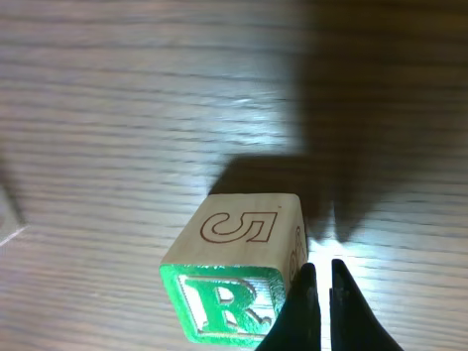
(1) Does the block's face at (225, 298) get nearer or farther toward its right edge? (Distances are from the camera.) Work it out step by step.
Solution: Normal (right, down, forward): (-0.32, 0.46, -0.83)
Result: Nearer.
